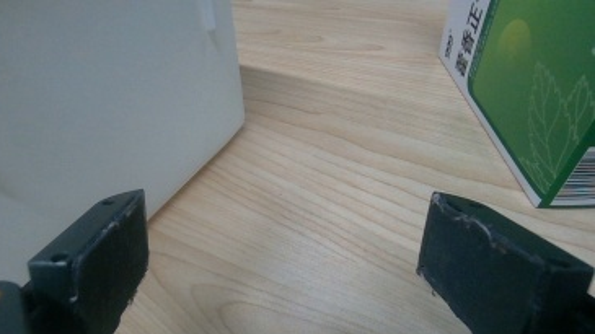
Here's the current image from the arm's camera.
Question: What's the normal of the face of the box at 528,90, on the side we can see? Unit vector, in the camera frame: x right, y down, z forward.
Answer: [-1.00, 0.07, 0.02]

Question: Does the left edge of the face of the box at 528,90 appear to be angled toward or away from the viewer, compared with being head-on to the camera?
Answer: Away from the viewer

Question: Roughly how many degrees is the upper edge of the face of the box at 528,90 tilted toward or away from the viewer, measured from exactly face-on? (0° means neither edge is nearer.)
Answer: Toward the viewer by 3 degrees

